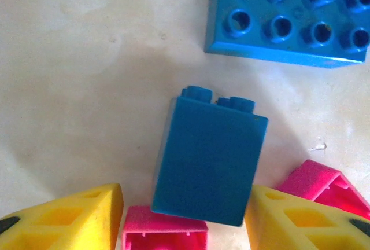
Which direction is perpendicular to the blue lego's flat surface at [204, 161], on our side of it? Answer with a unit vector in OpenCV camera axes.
x=0.08, y=0.11, z=-0.99
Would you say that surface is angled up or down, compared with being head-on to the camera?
Down.
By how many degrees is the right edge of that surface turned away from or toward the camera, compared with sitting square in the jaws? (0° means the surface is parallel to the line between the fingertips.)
4° away from the camera.
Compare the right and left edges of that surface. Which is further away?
The right edge.
